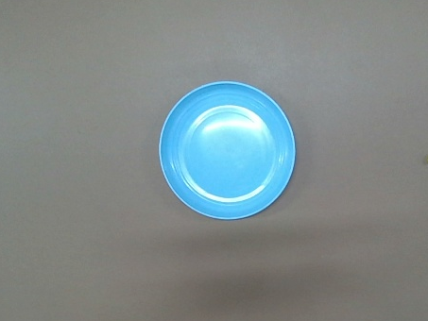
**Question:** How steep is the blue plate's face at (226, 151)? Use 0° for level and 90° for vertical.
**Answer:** 1°

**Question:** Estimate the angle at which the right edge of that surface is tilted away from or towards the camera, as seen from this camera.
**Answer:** Towards by 5°

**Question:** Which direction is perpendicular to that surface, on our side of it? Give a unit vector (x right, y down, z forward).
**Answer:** (-0.12, 0.01, -0.99)

